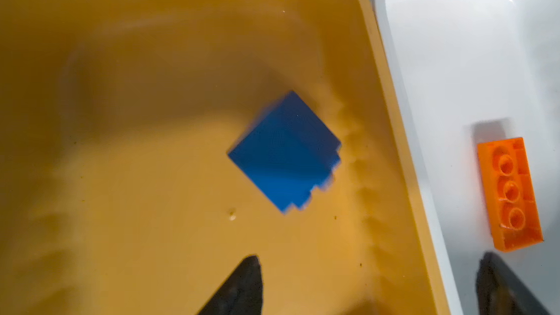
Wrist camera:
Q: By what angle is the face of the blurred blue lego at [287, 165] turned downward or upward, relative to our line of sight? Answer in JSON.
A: {"direction": "up", "degrees": 2}
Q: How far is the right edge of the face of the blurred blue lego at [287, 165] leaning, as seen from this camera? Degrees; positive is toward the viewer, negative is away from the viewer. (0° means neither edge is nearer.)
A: 5
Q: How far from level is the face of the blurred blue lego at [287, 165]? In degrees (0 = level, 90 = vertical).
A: 10°
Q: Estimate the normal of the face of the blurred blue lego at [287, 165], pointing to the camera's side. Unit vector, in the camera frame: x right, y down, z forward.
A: [-0.11, -0.05, -0.99]
